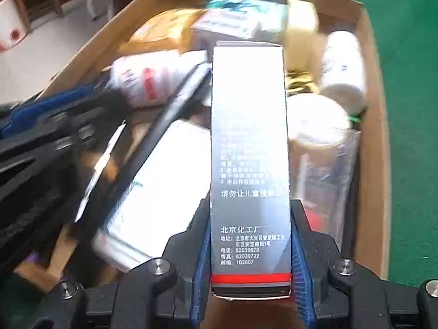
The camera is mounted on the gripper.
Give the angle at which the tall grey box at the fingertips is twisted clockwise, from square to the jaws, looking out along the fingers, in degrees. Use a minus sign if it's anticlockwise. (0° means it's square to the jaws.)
-1
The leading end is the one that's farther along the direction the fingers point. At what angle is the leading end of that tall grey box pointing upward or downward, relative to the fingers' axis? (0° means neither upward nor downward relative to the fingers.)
up by 59°
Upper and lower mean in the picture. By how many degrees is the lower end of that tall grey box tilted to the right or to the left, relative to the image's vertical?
right by 1°
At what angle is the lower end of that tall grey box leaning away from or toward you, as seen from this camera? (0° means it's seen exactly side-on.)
toward by 10°
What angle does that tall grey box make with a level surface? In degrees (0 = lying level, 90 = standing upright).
26°
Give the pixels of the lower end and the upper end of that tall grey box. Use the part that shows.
x=250, y=300 and x=245, y=40
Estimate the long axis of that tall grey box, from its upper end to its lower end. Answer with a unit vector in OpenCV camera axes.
(0.00, 0.99, -0.17)
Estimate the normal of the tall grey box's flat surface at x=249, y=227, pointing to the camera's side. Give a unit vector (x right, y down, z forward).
(-0.04, -0.23, -0.97)
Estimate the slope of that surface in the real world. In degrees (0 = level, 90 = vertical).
23°
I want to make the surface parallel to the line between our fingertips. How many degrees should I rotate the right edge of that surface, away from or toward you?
turn it toward me by 2°
